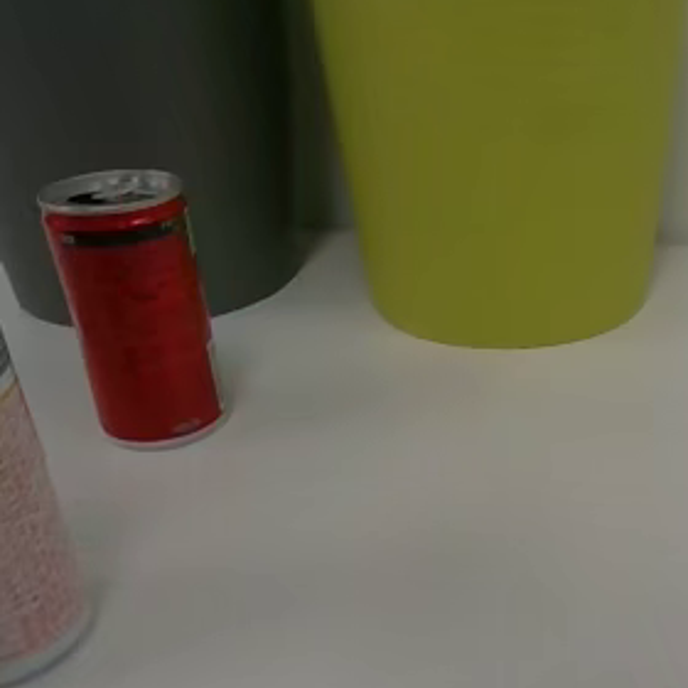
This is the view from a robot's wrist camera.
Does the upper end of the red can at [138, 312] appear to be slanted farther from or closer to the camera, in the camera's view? Closer.
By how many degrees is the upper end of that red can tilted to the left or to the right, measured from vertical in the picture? Left by 13°.
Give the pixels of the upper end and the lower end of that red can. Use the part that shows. [107, 171] and [168, 445]
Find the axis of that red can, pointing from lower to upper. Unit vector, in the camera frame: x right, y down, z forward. [-0.09, -0.92, -0.39]
